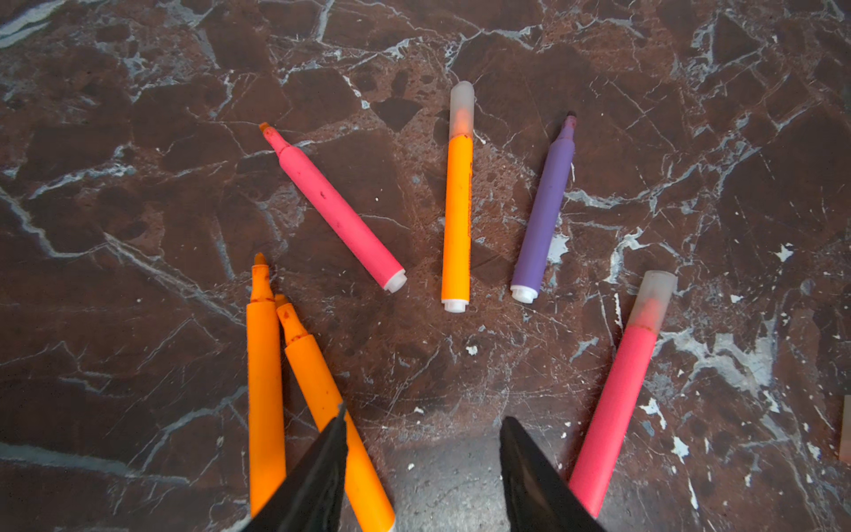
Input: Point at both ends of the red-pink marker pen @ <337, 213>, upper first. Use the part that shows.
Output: <262, 123> and <400, 288>
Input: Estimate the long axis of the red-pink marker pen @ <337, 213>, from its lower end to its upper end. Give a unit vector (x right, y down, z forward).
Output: x=-0.67, y=-0.73, z=0.08
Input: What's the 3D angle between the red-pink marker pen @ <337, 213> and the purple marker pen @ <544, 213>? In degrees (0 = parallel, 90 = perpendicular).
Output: 63°
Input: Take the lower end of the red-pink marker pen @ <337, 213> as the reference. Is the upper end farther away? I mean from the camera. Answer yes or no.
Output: yes
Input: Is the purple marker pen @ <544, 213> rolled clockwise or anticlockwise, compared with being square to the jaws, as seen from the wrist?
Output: clockwise
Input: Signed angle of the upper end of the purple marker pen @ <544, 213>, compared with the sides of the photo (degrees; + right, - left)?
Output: 15
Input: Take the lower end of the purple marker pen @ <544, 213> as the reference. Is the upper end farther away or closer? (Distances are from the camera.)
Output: farther away
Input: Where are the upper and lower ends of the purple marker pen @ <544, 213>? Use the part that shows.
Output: <572, 112> and <520, 301>
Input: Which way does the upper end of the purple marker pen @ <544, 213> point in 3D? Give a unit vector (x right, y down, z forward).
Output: x=0.35, y=-0.91, z=0.21
